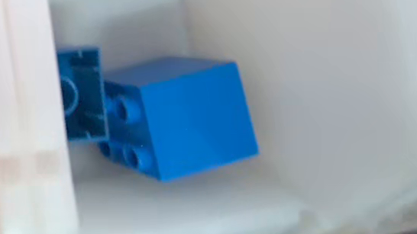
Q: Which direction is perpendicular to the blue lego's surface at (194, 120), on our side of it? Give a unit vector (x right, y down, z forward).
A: (0.63, 0.13, -0.76)
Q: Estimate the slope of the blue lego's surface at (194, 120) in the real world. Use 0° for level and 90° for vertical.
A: 1 deg.
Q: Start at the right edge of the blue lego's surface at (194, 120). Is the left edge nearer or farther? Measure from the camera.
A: Nearer.
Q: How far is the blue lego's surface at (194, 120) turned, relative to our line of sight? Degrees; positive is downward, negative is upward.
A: 10
